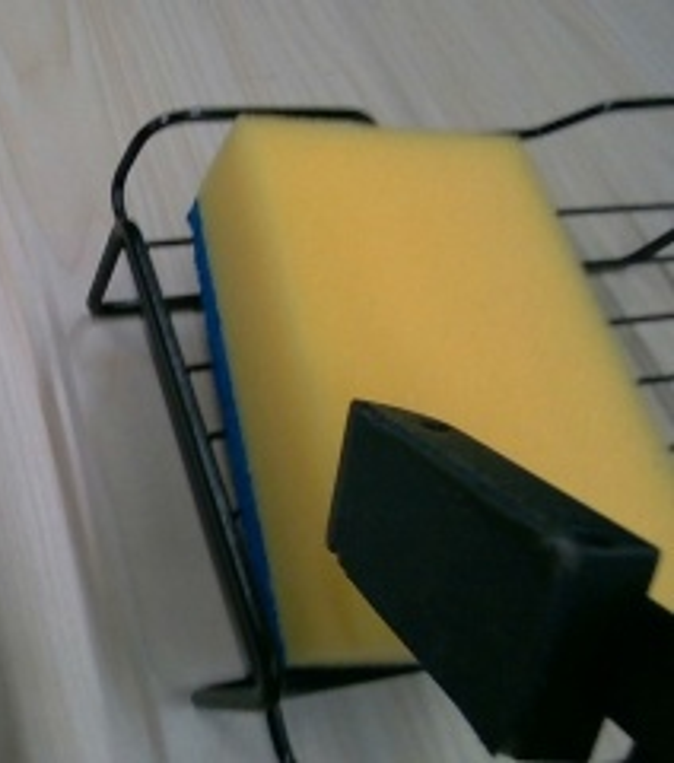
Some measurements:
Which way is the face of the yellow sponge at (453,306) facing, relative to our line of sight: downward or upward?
Up
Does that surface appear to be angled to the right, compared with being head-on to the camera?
Yes
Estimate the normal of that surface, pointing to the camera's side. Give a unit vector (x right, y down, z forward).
(0.47, -0.41, -0.78)
